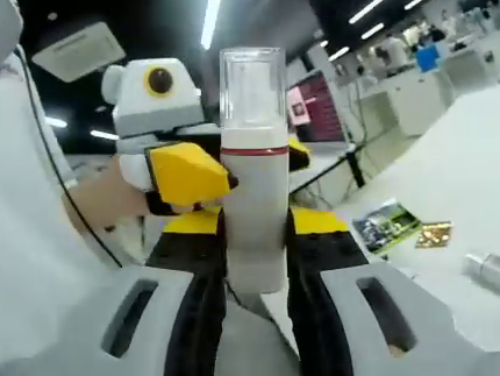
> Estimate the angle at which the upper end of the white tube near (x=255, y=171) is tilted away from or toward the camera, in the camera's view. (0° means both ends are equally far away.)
toward the camera by 18 degrees
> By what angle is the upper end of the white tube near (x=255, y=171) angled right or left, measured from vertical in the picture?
left by 2 degrees
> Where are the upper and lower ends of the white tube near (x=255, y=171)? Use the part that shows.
(x=252, y=48) and (x=259, y=292)
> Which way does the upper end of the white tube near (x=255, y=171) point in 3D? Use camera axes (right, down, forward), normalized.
[-0.03, -0.95, -0.30]
